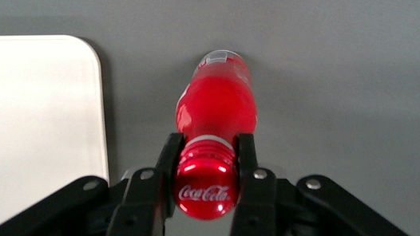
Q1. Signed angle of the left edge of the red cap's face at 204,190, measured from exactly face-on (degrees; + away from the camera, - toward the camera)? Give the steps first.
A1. Normal (right, down, forward): x=-0.02, y=0.39, z=-0.92
Result: 2

